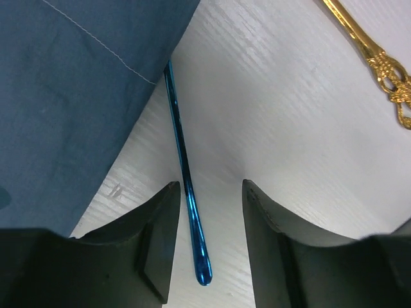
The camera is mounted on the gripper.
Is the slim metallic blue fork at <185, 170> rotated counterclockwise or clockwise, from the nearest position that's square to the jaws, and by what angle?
7 degrees counterclockwise

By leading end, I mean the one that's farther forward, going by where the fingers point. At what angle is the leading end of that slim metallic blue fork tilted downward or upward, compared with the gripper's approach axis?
63 degrees upward

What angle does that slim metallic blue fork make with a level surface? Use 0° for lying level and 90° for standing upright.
1 degree

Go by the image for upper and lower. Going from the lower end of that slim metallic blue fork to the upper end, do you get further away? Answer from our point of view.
Nope

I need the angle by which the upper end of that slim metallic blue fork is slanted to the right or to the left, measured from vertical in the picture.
10 degrees to the left

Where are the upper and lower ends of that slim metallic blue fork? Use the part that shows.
<166, 60> and <205, 285>

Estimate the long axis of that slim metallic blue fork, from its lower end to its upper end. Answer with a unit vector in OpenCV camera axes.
x=-0.13, y=-0.92, z=-0.37

